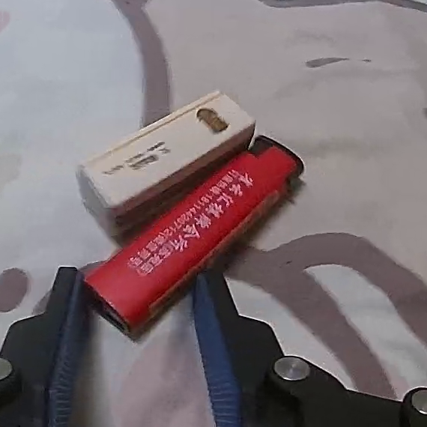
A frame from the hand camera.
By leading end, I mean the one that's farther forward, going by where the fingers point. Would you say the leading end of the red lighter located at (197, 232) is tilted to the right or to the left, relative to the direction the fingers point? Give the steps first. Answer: Ends: right (289, 146); left (102, 314)
Axis, left to right (right, down, forward): x=0.65, y=-0.59, z=0.48
Fingers: x=-0.15, y=-0.36, z=0.92
Result: to the right
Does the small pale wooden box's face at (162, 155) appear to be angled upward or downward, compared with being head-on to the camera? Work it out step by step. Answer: Normal (right, down, forward): x=0.14, y=-0.48, z=-0.87
Result: upward
